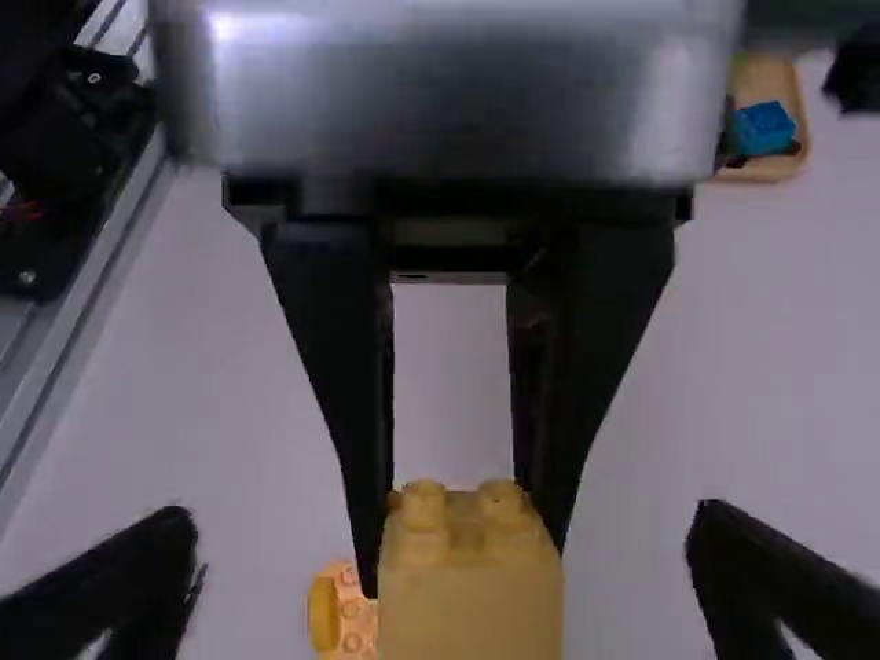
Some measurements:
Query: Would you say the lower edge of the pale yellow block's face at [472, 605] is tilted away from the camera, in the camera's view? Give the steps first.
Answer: Normal (right, down, forward): (0.02, 0.14, -0.99)
Result: yes
